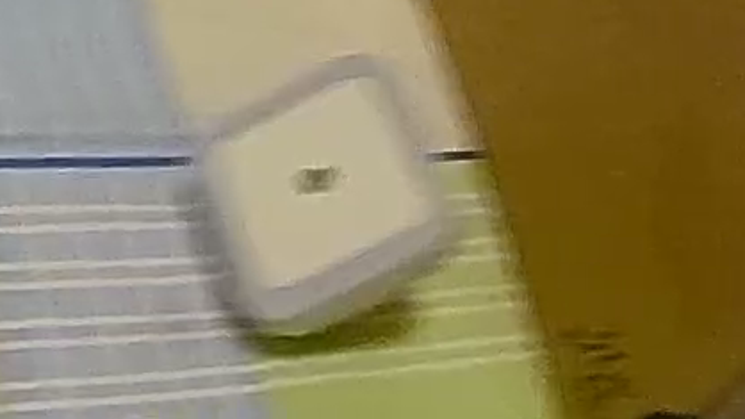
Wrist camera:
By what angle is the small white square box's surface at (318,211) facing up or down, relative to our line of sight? 24 deg up.
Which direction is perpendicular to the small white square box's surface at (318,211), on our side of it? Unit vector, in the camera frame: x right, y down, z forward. (-0.10, -0.40, -0.91)
